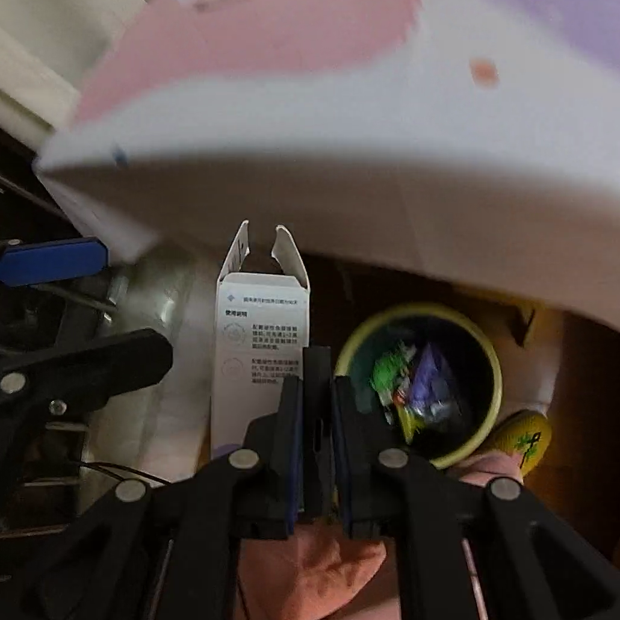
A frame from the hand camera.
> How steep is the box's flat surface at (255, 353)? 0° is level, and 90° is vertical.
32 degrees
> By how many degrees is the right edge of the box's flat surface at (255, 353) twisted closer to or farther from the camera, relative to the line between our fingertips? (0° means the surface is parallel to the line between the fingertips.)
farther by 11 degrees
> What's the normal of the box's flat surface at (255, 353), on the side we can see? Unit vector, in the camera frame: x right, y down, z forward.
[0.19, -0.18, -0.97]
